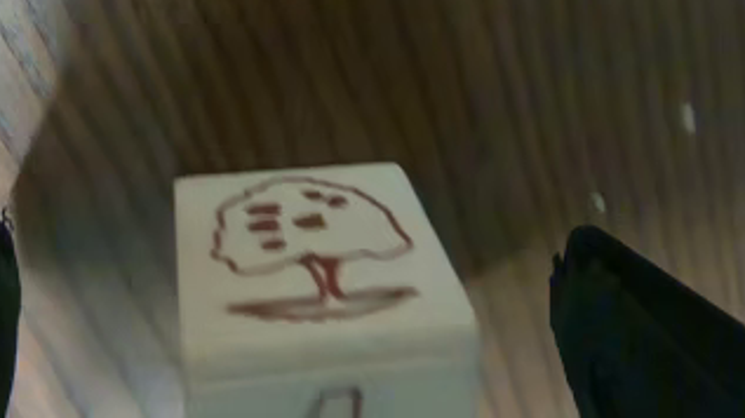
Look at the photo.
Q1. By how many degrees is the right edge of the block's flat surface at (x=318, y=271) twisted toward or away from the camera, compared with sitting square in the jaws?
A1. 1 degree toward.

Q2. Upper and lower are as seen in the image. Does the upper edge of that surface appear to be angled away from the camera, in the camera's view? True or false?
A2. True.

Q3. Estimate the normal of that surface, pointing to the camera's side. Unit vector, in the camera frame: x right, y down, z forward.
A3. [0.04, -0.85, -0.53]

